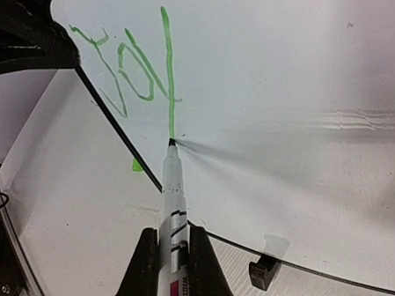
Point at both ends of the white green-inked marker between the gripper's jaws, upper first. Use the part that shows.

(x=172, y=140) and (x=175, y=295)

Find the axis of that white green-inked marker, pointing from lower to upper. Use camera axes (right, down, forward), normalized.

[-0.08, -0.53, 0.84]

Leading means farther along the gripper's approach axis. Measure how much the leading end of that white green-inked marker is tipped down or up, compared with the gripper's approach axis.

Down by 6°.

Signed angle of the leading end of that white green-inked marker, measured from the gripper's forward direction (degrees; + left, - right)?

1

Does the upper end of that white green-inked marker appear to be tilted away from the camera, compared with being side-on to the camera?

Yep.

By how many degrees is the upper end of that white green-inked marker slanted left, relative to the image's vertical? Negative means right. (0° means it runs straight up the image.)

1

